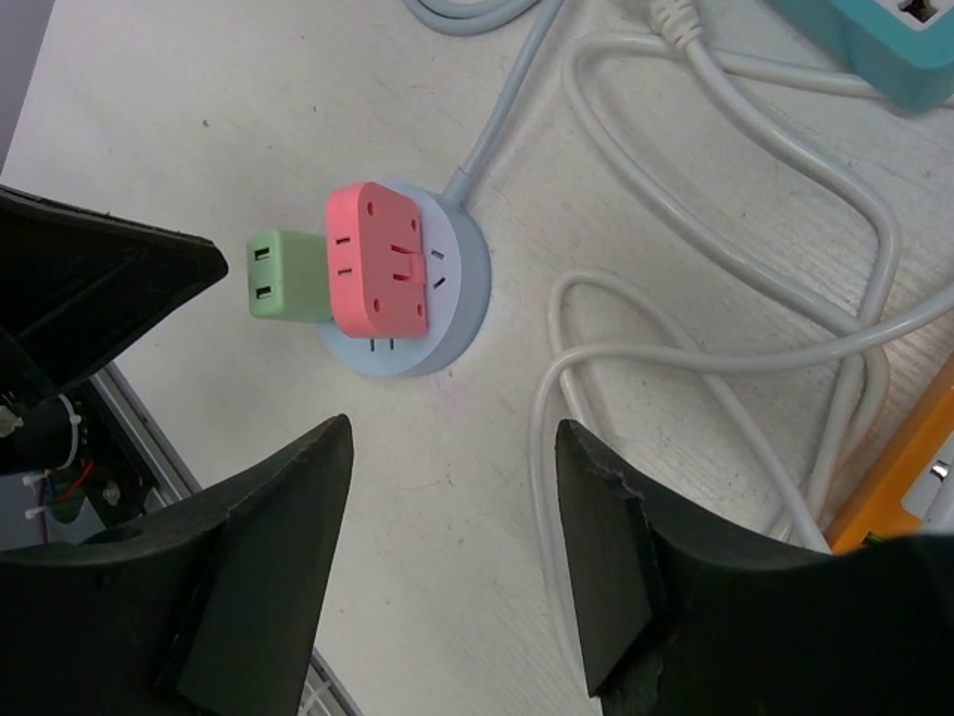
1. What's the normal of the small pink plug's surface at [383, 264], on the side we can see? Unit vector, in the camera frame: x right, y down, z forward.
[0.88, -0.06, -0.46]
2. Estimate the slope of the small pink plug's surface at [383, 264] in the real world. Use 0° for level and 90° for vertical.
88°
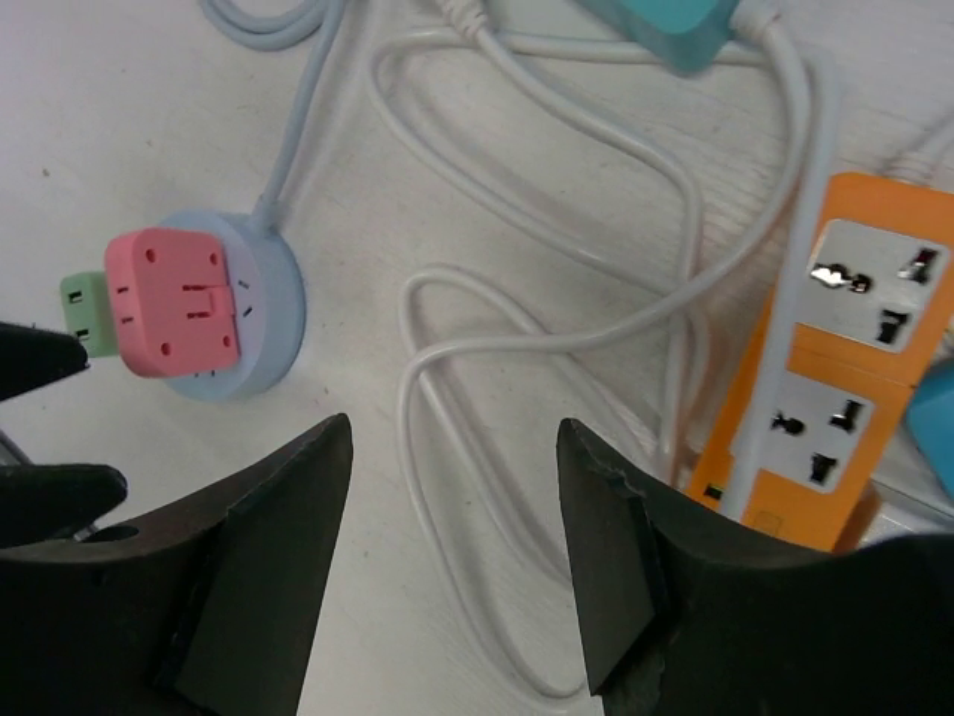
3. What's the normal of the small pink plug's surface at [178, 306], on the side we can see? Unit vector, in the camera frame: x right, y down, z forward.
[0.94, -0.05, -0.34]
